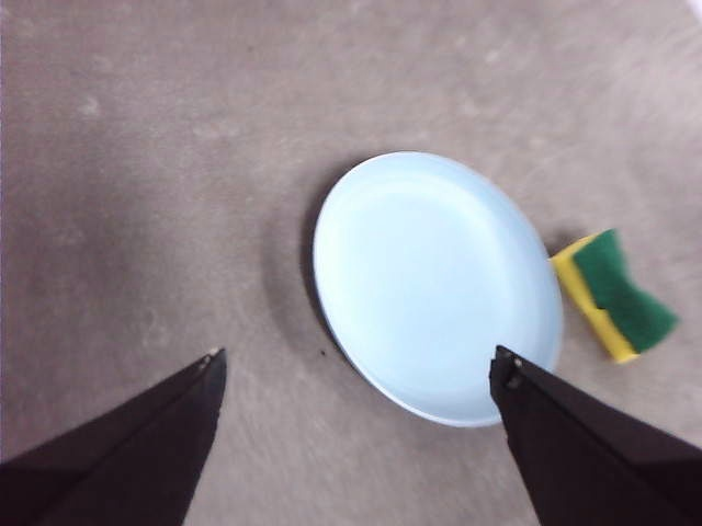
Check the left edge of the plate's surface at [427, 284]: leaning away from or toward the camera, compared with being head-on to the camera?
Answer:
Toward.
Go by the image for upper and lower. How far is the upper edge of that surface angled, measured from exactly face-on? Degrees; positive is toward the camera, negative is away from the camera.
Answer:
-23
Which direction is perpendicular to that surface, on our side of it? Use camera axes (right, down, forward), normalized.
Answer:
[0.40, -0.37, -0.84]
